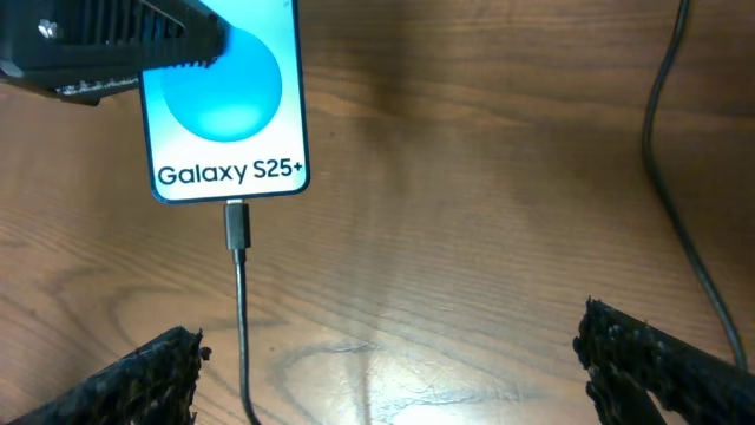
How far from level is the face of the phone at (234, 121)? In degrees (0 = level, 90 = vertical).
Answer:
30°
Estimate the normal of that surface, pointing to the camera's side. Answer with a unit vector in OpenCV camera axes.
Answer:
[0.12, 0.08, -0.99]
